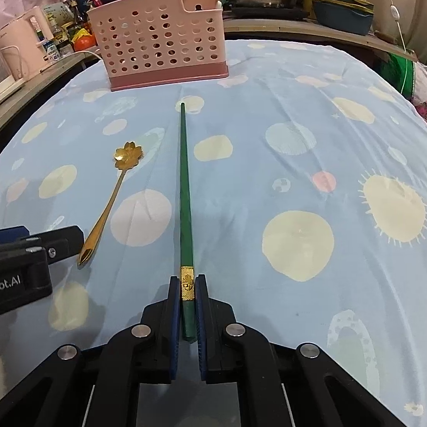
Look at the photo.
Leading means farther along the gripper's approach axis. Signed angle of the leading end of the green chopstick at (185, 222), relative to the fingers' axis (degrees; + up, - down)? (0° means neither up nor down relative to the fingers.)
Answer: 38
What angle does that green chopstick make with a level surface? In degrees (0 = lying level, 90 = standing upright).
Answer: 2°.
